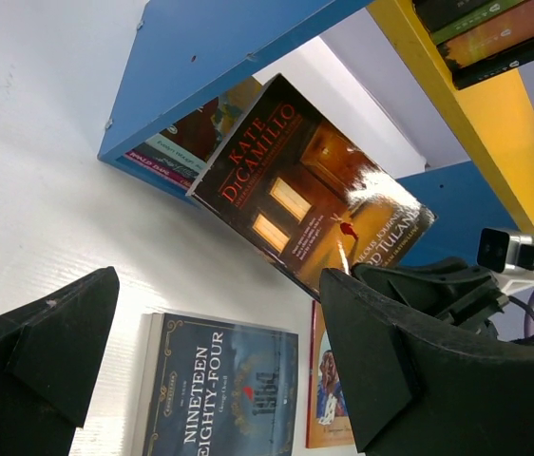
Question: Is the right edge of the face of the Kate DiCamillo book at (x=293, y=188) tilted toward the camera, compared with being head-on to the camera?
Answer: Nope.

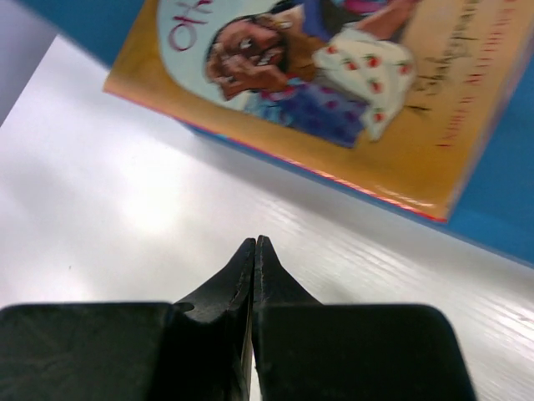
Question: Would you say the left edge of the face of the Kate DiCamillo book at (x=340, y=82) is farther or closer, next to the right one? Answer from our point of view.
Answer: Farther.

